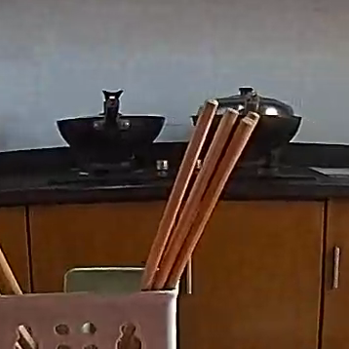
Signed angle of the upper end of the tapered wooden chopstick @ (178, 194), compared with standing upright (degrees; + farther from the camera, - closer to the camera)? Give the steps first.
Ends: upper (213, 99); lower (144, 289)
Axis, lower to upper (right, down, forward): [0.29, -0.86, -0.42]
Up: [0.00, -1.00, -0.07]
Result: -22

